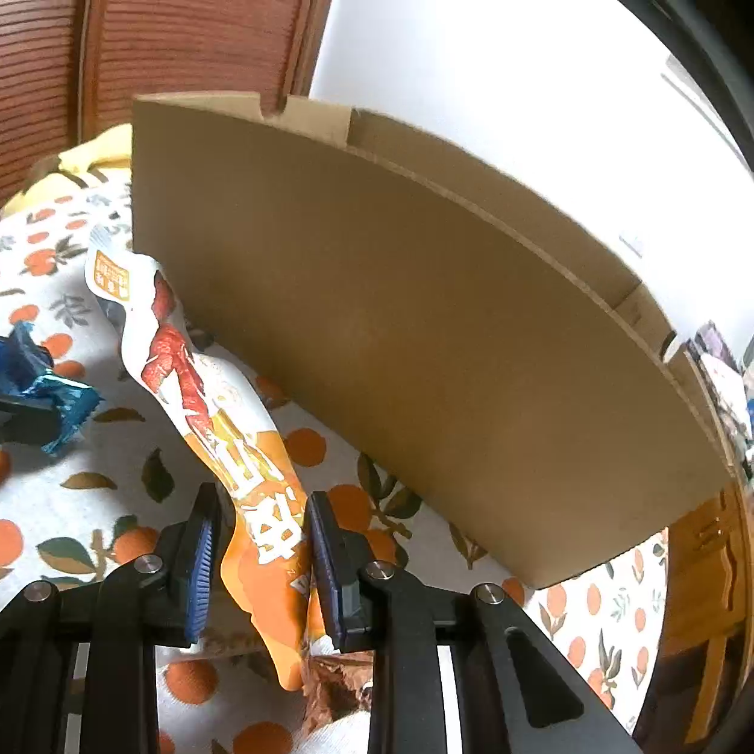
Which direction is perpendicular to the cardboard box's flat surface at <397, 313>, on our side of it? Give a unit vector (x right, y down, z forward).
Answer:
(-0.46, 0.52, -0.72)
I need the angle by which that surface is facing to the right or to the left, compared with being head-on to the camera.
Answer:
To the left by 26 degrees
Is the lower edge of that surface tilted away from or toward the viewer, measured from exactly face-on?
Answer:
Away from the viewer
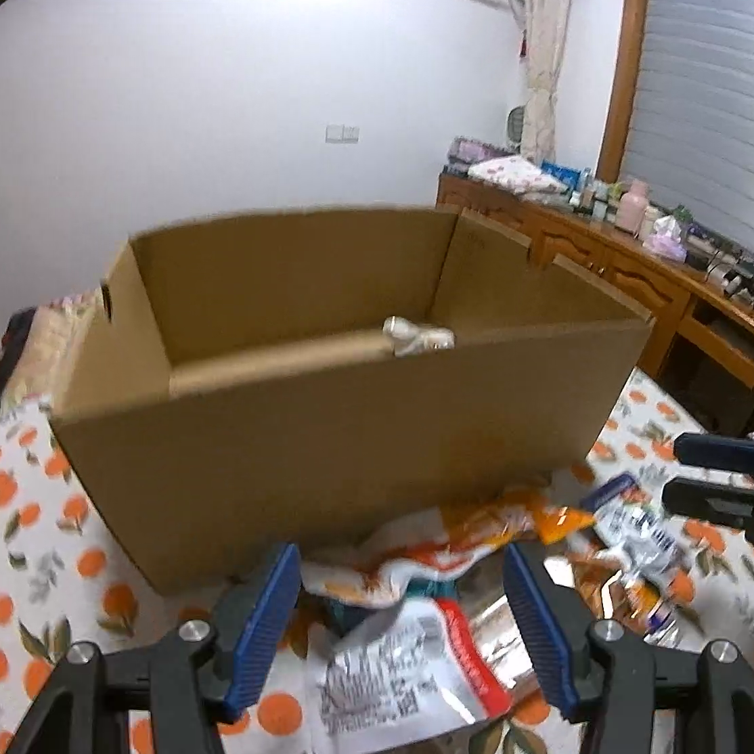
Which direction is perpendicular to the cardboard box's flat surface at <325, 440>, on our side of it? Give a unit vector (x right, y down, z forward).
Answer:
(0.39, 0.58, -0.71)
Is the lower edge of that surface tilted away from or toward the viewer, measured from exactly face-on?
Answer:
Away from the viewer
